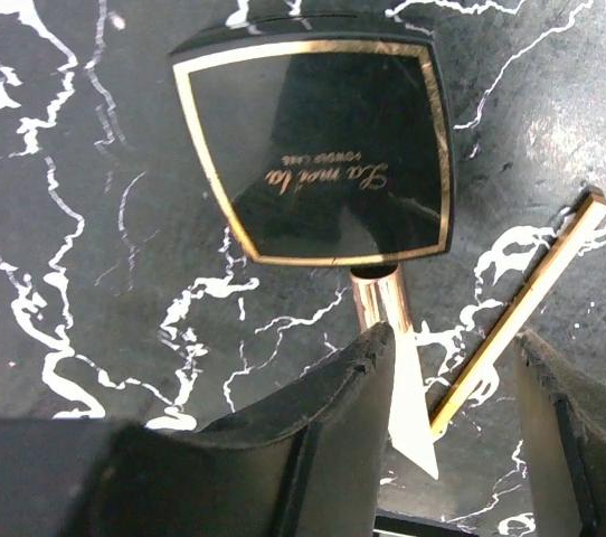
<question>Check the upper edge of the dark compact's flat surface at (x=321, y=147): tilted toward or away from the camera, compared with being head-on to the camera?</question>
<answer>toward the camera</answer>
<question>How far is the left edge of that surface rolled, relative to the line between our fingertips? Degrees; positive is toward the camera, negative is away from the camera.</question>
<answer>2</answer>
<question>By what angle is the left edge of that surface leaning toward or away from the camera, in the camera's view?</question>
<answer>13 degrees away from the camera</answer>
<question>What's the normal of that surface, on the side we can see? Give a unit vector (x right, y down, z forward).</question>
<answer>[-0.21, 0.62, -0.75]</answer>
